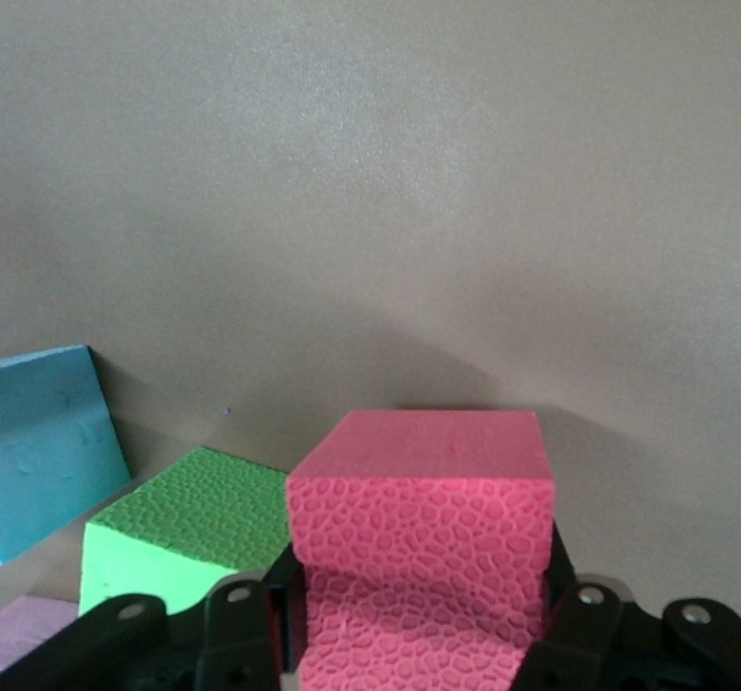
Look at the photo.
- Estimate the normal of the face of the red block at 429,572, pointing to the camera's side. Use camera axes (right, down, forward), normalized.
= [-0.19, 0.14, -0.97]
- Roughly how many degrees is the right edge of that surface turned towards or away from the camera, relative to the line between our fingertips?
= 2° towards the camera
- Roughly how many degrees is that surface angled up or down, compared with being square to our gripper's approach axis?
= 4° down
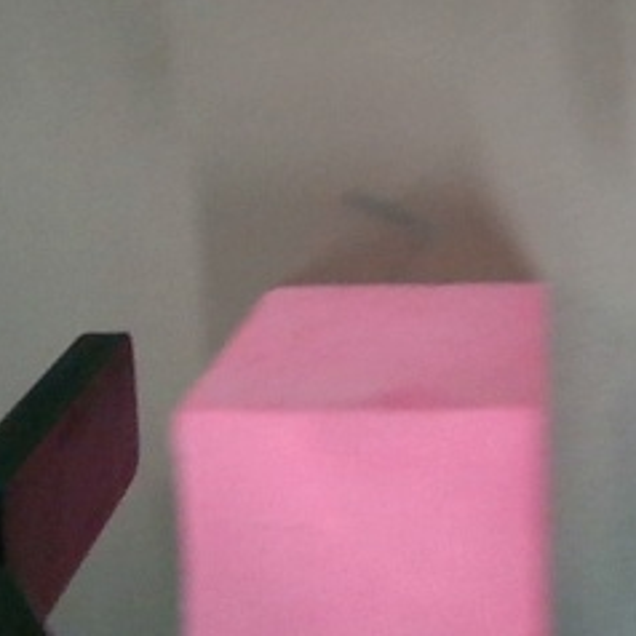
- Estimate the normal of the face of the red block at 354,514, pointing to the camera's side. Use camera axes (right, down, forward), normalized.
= [-0.24, 0.32, -0.92]
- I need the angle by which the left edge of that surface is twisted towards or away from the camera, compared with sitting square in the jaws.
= 4° away from the camera
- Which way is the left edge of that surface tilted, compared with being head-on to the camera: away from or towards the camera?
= away from the camera
